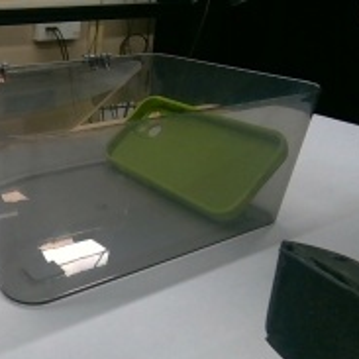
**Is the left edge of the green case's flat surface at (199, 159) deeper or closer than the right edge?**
closer

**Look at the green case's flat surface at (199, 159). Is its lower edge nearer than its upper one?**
no

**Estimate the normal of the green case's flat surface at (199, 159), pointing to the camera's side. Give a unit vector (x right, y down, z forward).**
(0.70, 0.37, -0.61)

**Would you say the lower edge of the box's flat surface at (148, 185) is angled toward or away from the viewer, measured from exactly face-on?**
away from the viewer

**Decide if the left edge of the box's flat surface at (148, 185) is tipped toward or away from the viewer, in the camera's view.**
toward the viewer

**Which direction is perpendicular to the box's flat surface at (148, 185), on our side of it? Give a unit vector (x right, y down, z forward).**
(0.69, 0.38, -0.62)

